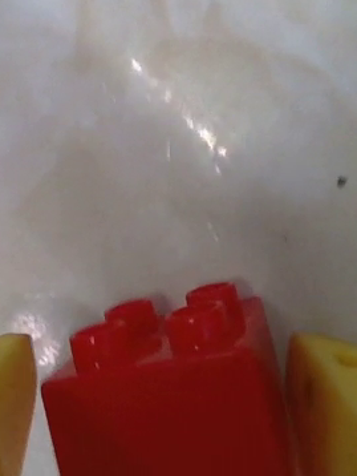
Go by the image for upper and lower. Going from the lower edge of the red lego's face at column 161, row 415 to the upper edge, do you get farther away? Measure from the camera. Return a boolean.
false
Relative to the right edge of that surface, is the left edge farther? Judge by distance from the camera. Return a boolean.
true
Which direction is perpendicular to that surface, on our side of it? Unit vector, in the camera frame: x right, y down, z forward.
x=-0.20, y=0.21, z=-0.96
